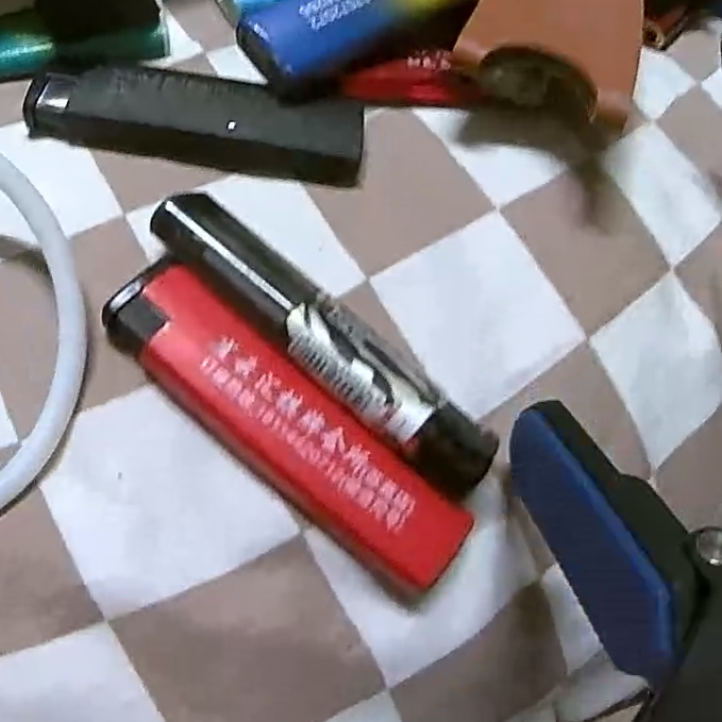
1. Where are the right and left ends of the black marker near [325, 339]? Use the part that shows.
[483, 477] and [167, 198]
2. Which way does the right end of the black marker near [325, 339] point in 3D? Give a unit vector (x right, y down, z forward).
x=0.75, y=0.66, z=-0.05
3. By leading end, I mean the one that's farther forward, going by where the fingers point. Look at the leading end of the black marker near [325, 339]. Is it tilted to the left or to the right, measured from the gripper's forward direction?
left
